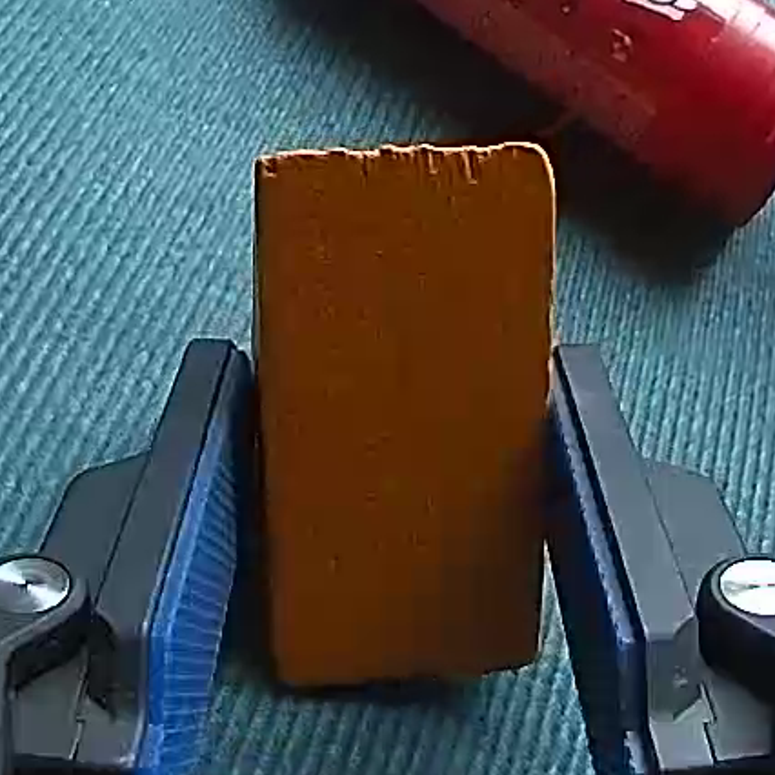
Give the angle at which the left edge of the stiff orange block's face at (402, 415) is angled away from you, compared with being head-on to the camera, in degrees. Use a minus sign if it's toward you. -7
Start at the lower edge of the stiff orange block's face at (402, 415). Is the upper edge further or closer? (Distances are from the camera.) Closer
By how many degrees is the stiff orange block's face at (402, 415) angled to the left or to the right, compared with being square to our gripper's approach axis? 5° right
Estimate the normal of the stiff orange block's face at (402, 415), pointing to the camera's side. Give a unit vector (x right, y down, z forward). x=0.10, y=0.30, z=-0.95
